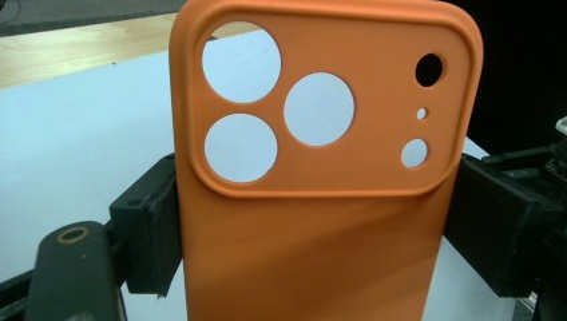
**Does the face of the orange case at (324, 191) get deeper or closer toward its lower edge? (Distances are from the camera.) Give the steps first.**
Normal (right, down, forward): [0.11, 0.31, -0.94]
Result: deeper

